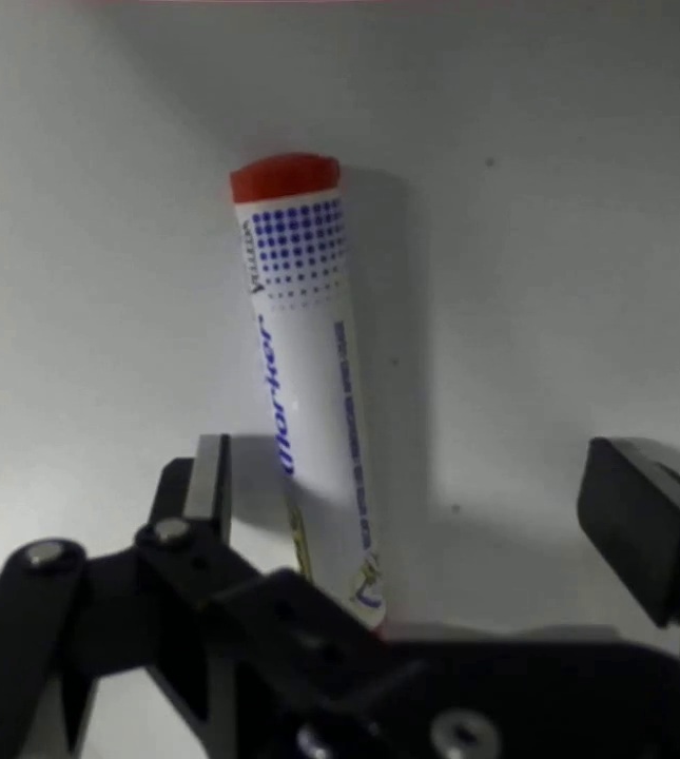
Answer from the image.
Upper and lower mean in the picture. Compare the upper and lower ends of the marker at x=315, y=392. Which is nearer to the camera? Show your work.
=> Ends: upper x=282, y=154; lower x=348, y=632
Axis, lower to upper (right, down, forward): (-0.12, -0.95, -0.30)
Result: The upper end
